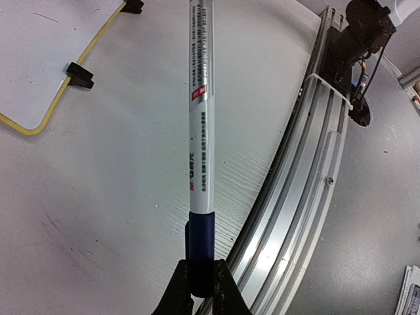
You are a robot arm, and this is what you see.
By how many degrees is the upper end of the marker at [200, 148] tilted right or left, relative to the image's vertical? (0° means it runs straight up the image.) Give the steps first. Ends: upper [201, 0]; lower [200, 297]
Result: 0 deg
